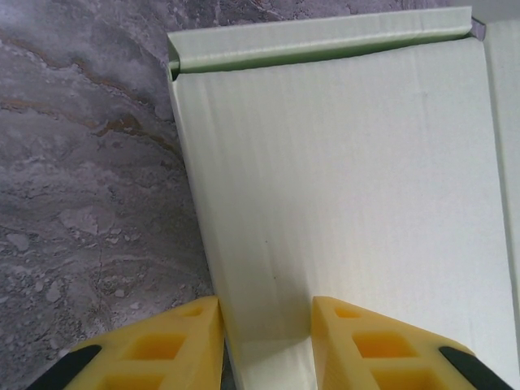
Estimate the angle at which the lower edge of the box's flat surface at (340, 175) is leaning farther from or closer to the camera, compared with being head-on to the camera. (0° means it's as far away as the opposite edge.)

0°

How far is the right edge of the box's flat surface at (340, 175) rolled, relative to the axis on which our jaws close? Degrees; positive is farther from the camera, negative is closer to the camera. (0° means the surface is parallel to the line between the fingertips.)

21

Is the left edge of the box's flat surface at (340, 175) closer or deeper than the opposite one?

closer

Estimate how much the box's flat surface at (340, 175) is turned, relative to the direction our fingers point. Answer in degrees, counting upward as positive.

22

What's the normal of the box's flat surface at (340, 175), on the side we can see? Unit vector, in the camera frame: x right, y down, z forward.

(0.33, 0.05, -0.94)

